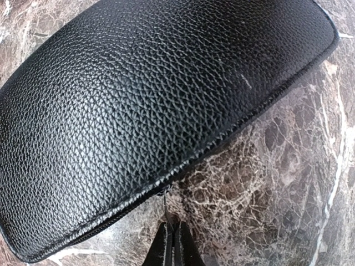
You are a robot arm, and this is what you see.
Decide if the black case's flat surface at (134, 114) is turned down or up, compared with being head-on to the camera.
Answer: up
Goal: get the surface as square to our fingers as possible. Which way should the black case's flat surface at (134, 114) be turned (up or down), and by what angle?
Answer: turn it 34° down
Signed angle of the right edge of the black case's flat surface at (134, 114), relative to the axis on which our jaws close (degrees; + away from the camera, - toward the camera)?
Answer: -1
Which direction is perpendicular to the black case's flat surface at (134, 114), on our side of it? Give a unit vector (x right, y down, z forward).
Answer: x=0.00, y=-0.15, z=-0.99
